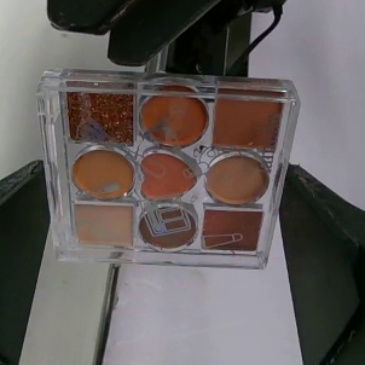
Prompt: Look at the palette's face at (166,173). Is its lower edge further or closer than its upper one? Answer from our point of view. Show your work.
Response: Normal (right, down, forward): x=0.00, y=0.61, z=-0.79
Result: Further.

